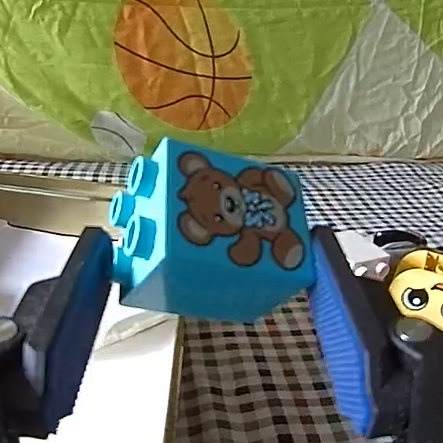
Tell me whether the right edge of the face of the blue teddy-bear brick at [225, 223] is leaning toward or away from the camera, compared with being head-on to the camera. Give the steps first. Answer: Normal (right, down, forward): x=0.46, y=-0.42, z=-0.78
Result: Away from the camera.
